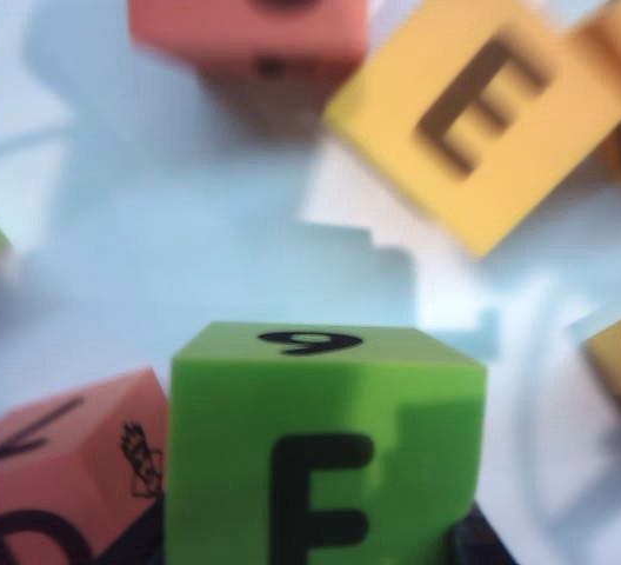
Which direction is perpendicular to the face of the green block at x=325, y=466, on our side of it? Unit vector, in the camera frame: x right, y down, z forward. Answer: (0.04, -0.11, -0.99)
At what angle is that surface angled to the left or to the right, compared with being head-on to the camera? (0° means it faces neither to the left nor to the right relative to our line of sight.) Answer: Right by 4 degrees.
